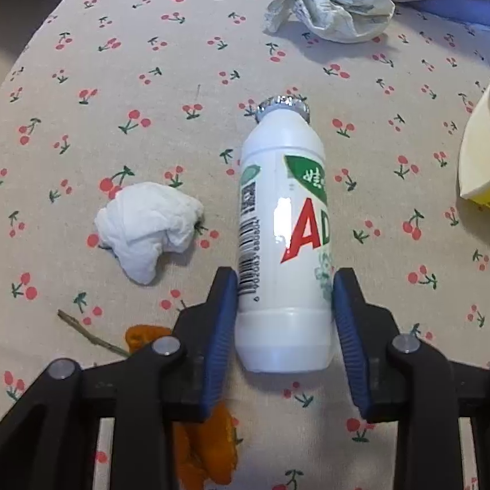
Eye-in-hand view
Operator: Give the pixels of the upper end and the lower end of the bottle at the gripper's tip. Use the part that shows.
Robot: x=283, y=104 and x=286, y=373
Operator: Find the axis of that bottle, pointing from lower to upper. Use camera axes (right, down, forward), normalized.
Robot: (0.04, -0.94, 0.34)
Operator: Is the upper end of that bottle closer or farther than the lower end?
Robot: Farther.
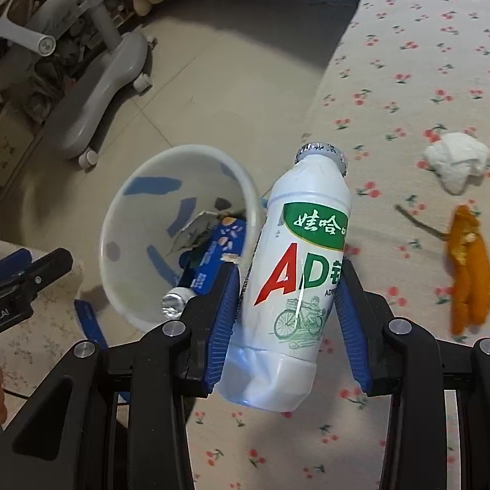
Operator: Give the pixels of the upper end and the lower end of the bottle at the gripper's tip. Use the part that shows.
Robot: x=324, y=143 and x=258, y=409
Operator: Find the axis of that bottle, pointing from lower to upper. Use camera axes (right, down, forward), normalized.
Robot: (0.28, -0.93, 0.23)
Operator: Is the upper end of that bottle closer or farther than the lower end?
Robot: Farther.
